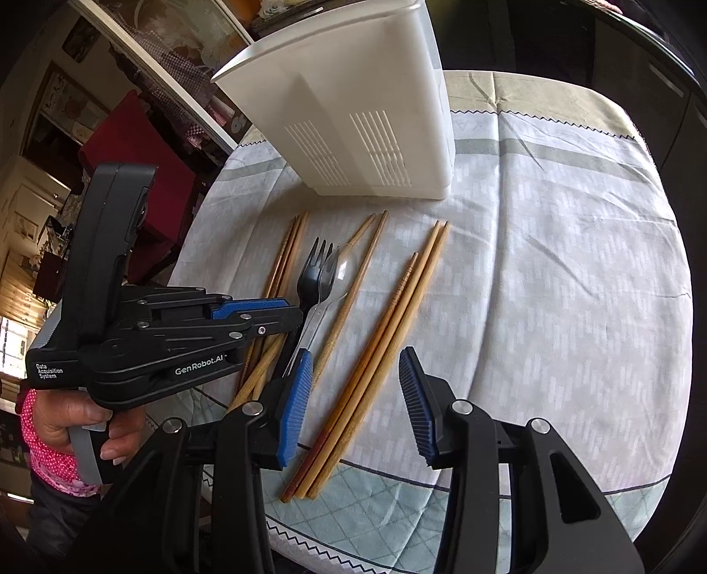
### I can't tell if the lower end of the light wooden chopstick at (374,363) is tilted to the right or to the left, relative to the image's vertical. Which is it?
Left.

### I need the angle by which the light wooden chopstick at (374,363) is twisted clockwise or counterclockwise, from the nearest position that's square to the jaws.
CW by 29°.

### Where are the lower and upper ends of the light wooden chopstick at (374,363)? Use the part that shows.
(298,497) and (439,221)

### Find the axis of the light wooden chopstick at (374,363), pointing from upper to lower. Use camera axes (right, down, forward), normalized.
(-0.45, 0.88, -0.15)

